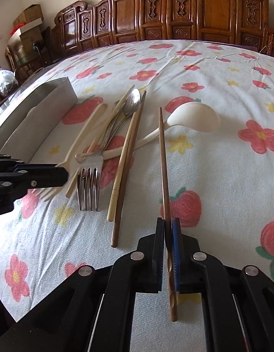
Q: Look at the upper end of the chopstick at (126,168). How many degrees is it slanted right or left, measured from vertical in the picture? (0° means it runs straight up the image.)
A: 12° right.
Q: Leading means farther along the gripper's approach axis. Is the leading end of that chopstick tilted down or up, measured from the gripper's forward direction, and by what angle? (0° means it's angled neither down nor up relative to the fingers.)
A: 46° up.
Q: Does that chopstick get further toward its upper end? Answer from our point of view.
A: Yes.
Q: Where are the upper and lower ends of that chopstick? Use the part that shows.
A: (146,90) and (113,247)
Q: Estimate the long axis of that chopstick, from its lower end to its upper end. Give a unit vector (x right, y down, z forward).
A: (0.13, -0.85, 0.50)
